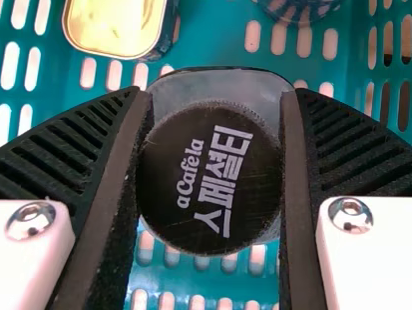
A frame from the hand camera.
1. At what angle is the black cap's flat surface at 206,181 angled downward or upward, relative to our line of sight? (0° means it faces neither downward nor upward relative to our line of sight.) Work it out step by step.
Normal (right, down, forward): x=-0.11, y=0.16, z=-0.98
Result: Down by 13°.
